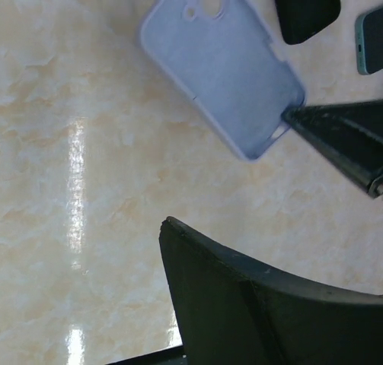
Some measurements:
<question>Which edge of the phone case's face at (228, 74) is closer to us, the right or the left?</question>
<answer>Left.</answer>
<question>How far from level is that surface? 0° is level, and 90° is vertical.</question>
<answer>7 degrees.</answer>
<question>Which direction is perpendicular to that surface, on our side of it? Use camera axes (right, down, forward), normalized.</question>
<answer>x=0.56, y=0.27, z=-0.79</answer>
